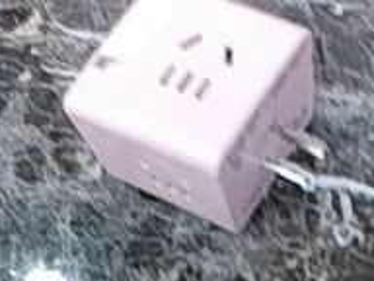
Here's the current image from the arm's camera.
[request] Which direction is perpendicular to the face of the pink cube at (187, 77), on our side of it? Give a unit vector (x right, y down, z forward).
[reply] x=-0.19, y=-0.45, z=-0.87
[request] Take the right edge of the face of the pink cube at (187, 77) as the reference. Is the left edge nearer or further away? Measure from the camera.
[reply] Further away.
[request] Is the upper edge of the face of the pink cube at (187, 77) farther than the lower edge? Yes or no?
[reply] Yes.
